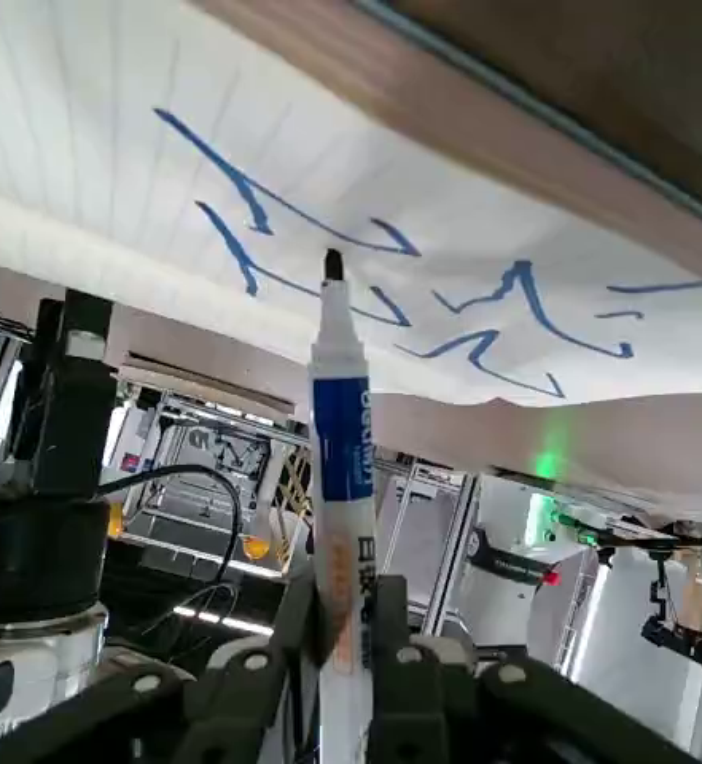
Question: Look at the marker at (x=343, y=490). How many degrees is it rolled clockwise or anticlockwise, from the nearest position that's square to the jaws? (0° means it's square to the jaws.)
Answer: 1 deg anticlockwise

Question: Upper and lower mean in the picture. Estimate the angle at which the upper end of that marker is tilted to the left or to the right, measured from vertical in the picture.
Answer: 2 deg left

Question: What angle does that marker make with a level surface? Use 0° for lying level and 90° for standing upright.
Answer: 70 deg

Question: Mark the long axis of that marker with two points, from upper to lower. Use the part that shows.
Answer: (x=334, y=250) and (x=353, y=761)

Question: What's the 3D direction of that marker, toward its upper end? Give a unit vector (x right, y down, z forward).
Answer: [-0.03, -1.00, -0.02]

